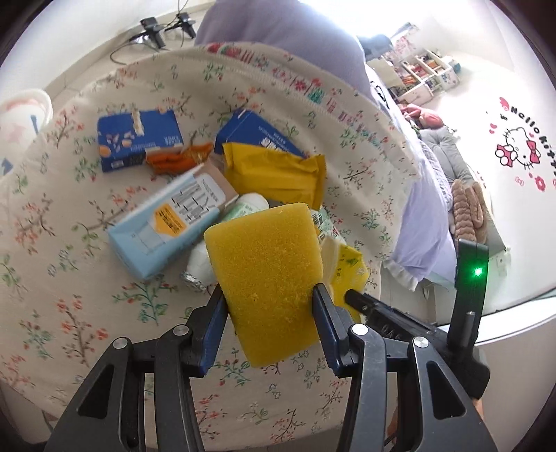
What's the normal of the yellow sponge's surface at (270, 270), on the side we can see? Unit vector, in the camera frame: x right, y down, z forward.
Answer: [0.20, -0.06, -0.98]
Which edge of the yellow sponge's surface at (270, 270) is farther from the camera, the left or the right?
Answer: Right
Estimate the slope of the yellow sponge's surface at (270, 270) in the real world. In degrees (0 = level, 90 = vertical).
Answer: 31°
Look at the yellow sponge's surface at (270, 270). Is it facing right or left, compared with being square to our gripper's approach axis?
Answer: Right
